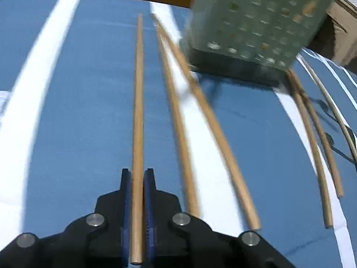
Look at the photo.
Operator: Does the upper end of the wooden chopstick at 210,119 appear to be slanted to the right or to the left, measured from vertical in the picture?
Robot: Left.
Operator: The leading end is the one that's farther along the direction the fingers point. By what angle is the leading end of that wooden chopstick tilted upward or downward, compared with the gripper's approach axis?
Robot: 37° up.
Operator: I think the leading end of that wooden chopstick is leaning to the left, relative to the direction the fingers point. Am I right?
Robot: Yep.
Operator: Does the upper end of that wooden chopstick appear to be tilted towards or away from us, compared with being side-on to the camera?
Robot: Away.
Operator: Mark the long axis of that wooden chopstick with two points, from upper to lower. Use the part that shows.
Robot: 152,13 and 256,229
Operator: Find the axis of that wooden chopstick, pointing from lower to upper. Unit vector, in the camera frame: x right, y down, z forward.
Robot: (-0.30, -0.81, 0.51)
